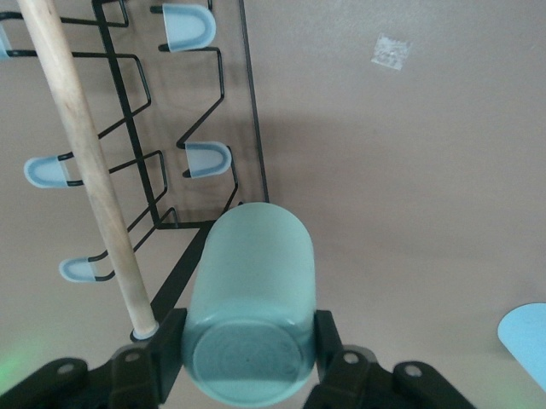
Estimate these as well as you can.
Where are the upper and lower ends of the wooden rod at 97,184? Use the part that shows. 35,0 and 148,336
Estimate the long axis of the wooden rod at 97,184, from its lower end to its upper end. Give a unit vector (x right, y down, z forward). (-0.12, -0.92, -0.37)
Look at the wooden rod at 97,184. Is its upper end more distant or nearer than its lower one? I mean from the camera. Nearer
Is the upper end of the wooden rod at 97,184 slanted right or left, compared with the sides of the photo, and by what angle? Left by 19 degrees
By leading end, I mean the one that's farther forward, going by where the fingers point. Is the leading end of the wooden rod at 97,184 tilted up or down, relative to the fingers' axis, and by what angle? Down by 75 degrees
